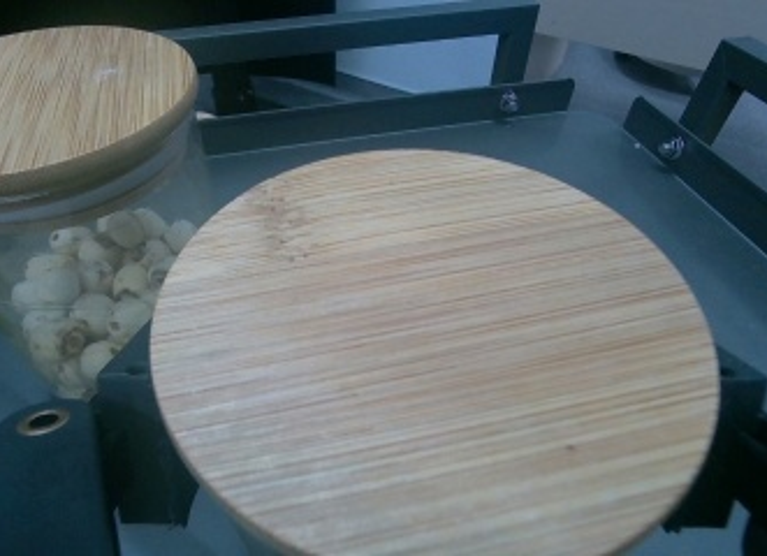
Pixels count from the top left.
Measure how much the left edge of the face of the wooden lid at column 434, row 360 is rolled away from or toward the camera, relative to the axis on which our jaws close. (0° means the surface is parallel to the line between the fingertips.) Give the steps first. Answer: Normal (right, down, forward): (0.01, -0.70, -0.72)
Line between the fingertips: (1.00, 0.01, 0.06)
Result: 2° away
